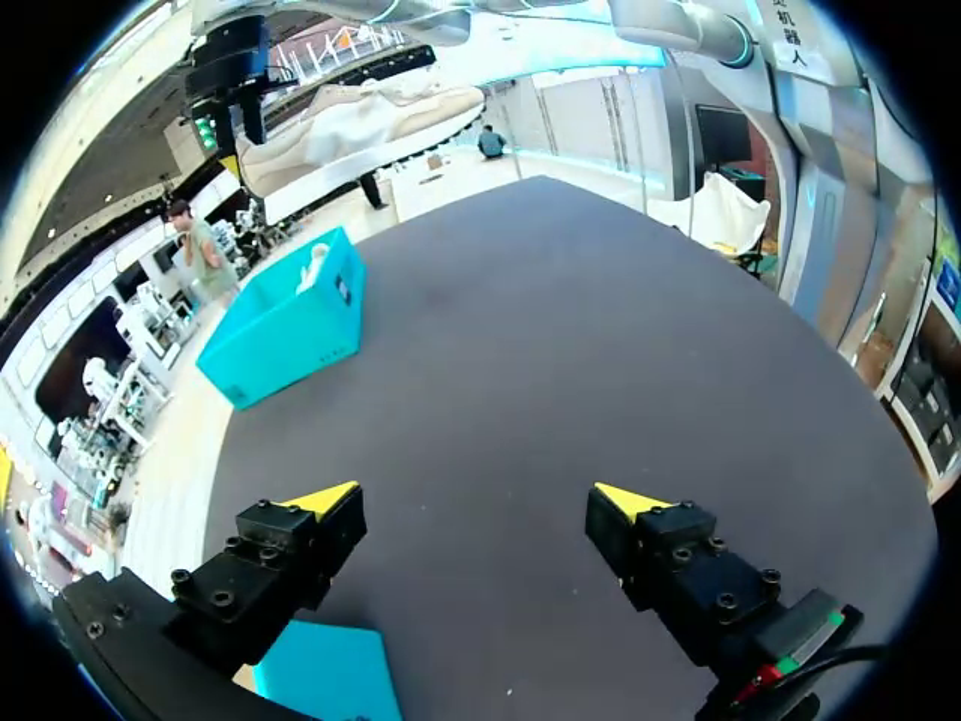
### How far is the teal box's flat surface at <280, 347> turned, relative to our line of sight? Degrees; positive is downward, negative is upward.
38

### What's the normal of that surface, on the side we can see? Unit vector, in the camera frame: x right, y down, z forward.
(0.29, 0.64, -0.72)

